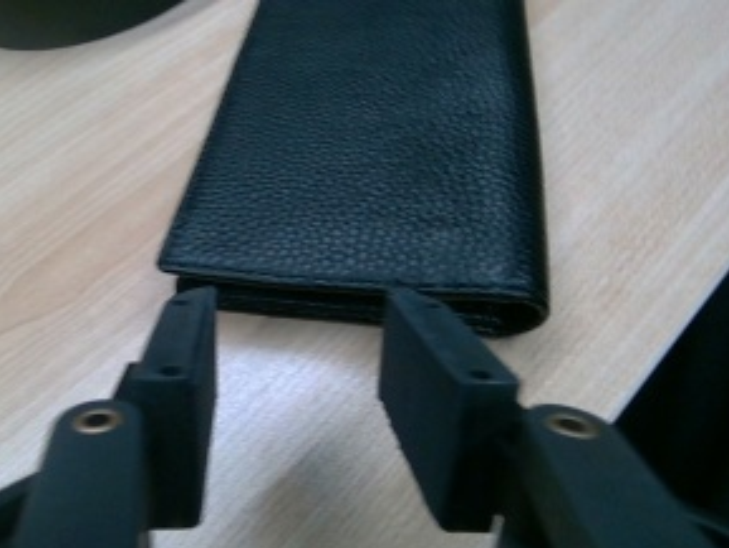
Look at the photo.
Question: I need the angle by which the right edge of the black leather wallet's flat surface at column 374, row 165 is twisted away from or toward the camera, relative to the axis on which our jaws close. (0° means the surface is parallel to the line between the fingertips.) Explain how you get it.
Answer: Normal (right, down, forward): (-0.02, -0.60, -0.80)
Line between the fingertips: (0.98, 0.01, 0.21)
Result: 11 deg toward the camera.

